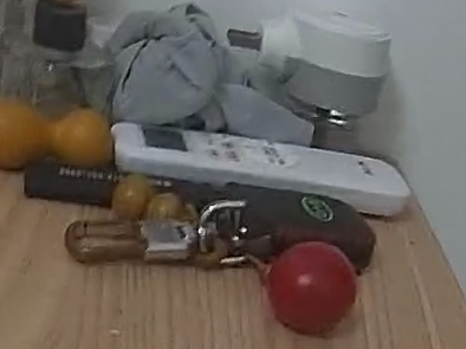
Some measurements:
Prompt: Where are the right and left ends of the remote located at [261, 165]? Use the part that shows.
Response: [412, 188] and [108, 146]

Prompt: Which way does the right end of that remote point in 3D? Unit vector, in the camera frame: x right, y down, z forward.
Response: [0.94, 0.11, 0.33]

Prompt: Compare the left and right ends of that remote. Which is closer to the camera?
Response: the left end

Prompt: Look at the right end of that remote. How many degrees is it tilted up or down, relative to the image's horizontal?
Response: 8 deg down

